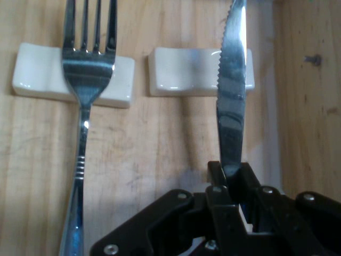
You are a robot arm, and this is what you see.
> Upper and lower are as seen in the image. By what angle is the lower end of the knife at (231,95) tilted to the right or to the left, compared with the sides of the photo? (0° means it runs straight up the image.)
2° to the left
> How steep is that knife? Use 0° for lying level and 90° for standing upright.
20°
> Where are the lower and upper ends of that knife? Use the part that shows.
(229,184) and (235,0)
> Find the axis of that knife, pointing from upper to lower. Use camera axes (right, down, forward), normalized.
(0.00, 0.99, 0.14)
